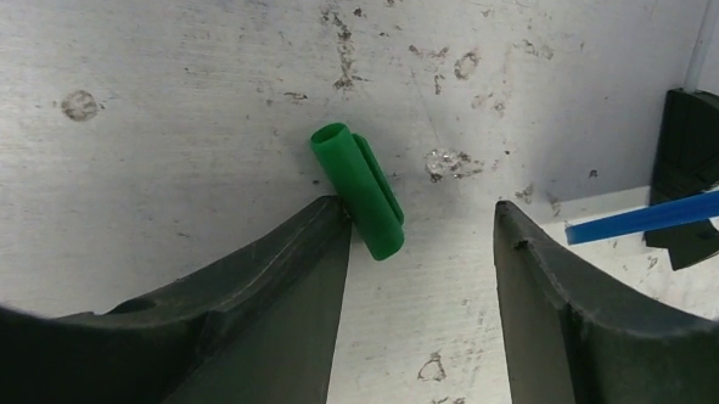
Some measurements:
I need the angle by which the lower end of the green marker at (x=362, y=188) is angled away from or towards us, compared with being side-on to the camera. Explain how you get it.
Ends: lower (x=397, y=251); upper (x=328, y=125)
Axis, upper to lower (right, down, forward): (0.43, 0.76, 0.49)
Result: Away from us by 29°

